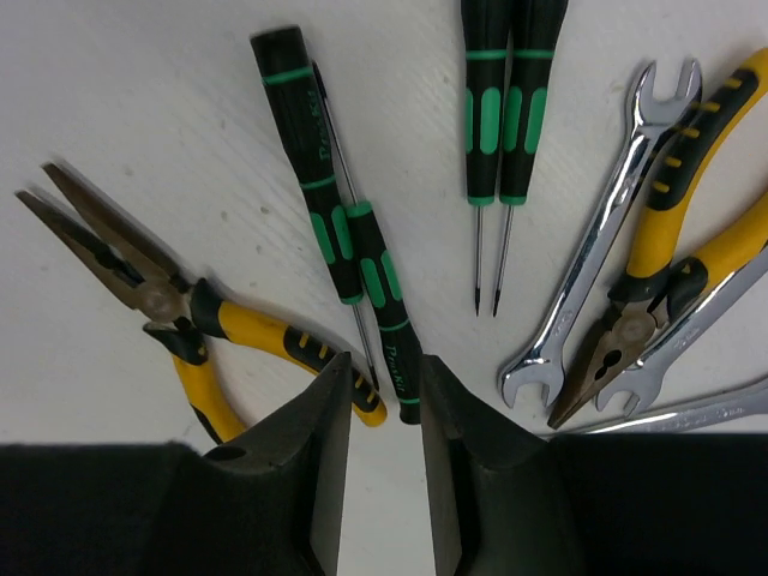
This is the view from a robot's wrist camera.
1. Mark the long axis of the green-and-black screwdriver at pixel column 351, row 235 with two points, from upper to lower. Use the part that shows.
column 263, row 32 and column 430, row 417
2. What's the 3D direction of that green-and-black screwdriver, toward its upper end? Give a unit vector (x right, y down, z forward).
[-0.36, -0.84, -0.42]
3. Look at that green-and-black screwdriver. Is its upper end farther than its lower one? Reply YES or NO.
NO
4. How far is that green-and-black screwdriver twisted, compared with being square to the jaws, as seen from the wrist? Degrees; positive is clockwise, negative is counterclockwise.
-21
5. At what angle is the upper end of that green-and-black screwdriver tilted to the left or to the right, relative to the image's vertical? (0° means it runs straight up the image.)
left by 24°
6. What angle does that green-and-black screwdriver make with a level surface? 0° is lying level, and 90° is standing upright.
0°
